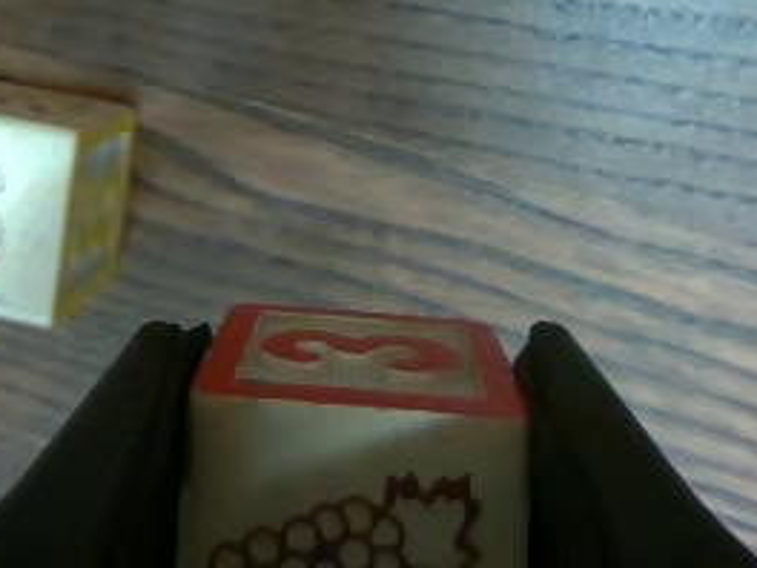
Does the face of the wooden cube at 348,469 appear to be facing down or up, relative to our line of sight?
Down
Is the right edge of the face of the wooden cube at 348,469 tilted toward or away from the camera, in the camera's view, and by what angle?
0 deg
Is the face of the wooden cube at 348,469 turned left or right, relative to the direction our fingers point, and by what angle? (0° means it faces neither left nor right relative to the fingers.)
1 deg left
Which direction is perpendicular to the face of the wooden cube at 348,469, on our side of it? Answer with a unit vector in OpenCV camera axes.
x=0.03, y=0.20, z=-0.98
